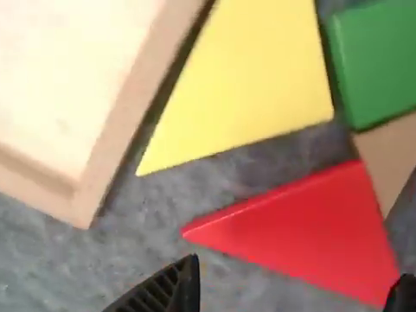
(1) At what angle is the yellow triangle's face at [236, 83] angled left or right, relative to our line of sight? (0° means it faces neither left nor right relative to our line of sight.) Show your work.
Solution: Normal (right, down, forward): [-0.07, 0.27, -0.96]
Result: 0°
